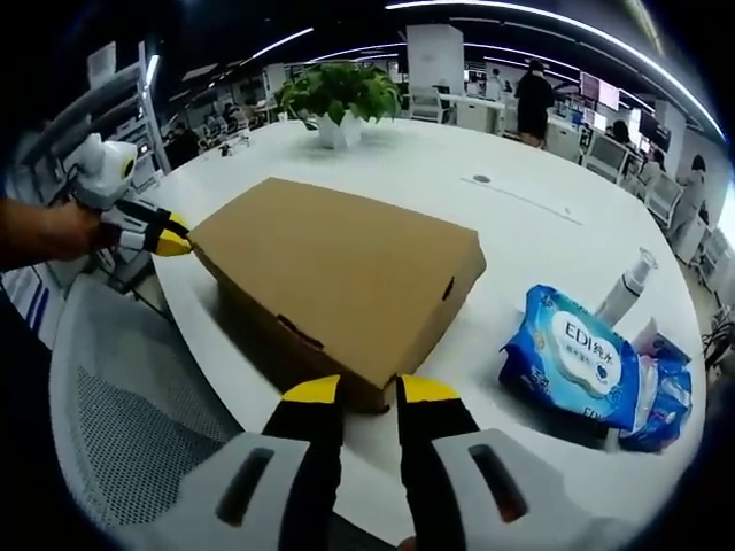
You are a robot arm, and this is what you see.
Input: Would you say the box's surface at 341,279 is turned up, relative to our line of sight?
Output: yes
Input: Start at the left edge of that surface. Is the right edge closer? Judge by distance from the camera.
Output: yes
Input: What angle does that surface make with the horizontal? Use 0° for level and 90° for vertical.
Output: 2°
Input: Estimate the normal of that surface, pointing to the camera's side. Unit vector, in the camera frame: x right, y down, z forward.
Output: [-0.11, -0.67, -0.74]
